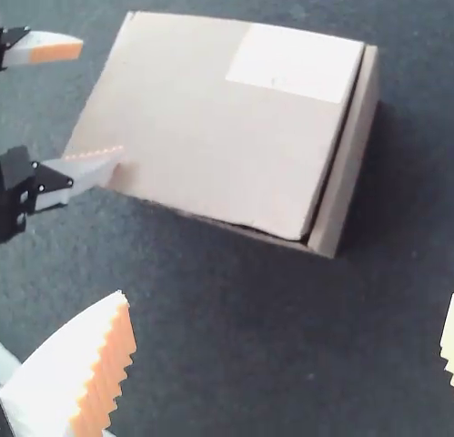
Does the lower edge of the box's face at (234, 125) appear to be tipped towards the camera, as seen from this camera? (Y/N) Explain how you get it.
Normal (right, down, forward): [-0.33, -0.16, -0.93]
Result: Y
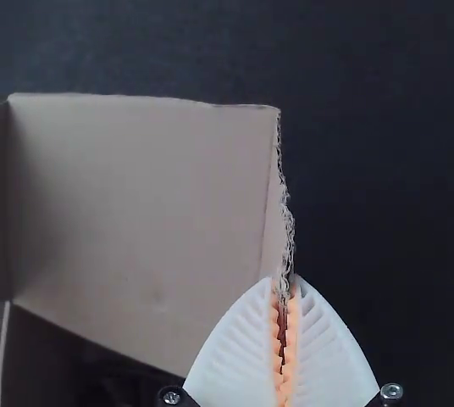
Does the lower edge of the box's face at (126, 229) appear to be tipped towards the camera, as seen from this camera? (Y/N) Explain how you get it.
Normal (right, down, forward): [-0.40, 0.12, -0.91]
Result: N
